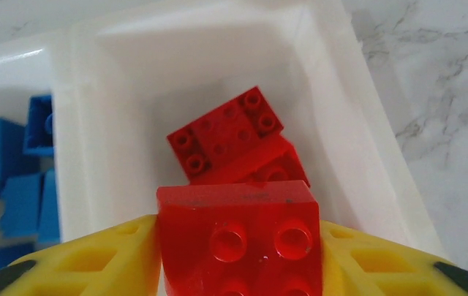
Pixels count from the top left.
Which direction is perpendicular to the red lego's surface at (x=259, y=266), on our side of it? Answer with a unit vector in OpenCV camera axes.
[-0.06, 0.11, -0.99]
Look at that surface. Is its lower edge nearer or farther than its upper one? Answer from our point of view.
farther
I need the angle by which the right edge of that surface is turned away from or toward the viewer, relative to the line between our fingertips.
toward the viewer by 3 deg
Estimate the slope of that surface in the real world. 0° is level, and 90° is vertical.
16 deg
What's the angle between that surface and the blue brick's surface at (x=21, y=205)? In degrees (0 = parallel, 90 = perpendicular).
18 deg
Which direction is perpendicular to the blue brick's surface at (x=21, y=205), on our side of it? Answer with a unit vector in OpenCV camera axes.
[-0.04, -0.21, -0.98]
